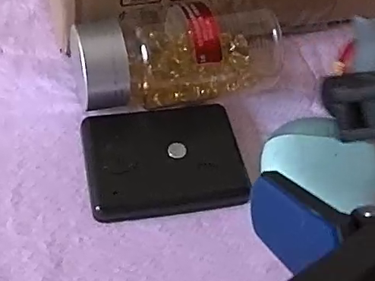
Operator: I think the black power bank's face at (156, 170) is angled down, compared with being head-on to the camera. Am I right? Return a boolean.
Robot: false
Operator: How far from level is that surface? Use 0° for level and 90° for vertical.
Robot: 1°
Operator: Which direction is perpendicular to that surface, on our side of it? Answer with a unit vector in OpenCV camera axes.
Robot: [0.15, -0.58, -0.80]
